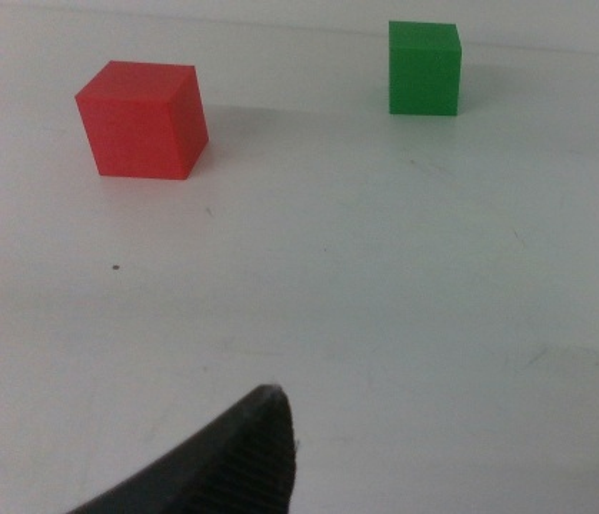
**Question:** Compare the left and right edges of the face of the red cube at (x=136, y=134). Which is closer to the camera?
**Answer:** Right

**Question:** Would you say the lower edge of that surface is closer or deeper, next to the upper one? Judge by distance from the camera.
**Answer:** Deeper

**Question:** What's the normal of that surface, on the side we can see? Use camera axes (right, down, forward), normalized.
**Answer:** (-0.16, 0.63, -0.76)

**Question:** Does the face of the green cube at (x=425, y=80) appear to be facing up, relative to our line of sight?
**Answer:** No

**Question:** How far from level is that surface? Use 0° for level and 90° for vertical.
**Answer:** 84 deg

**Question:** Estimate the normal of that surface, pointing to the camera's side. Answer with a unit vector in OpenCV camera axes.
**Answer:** (-0.14, 0.70, -0.70)

